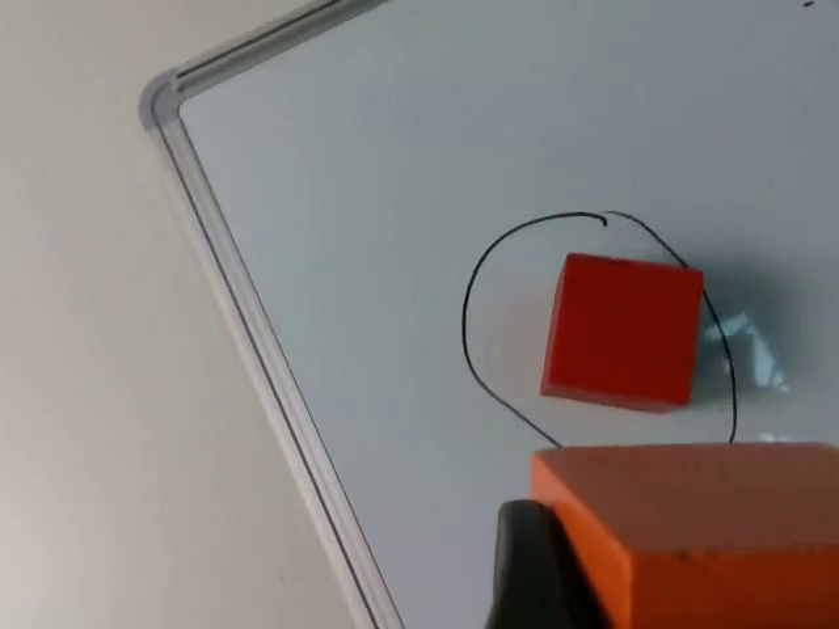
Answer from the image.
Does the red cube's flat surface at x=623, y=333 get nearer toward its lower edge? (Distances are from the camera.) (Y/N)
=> Y
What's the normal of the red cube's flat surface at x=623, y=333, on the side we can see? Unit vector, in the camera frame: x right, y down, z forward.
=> x=-0.09, y=-0.21, z=-0.97
